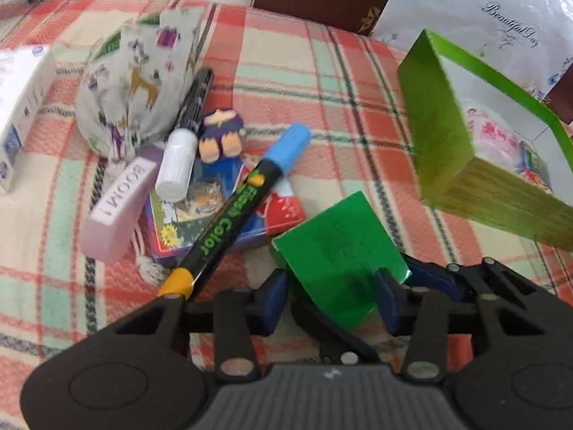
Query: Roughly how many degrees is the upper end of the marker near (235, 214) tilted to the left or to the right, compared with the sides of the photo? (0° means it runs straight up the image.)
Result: 38° right.
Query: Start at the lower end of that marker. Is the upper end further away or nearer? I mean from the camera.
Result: Further away.
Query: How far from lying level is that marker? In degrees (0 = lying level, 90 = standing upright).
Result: 2°.
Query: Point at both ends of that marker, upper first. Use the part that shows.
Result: (307, 127) and (169, 305)
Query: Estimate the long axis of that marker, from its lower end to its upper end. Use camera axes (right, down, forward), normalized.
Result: (0.47, -0.70, 0.53)
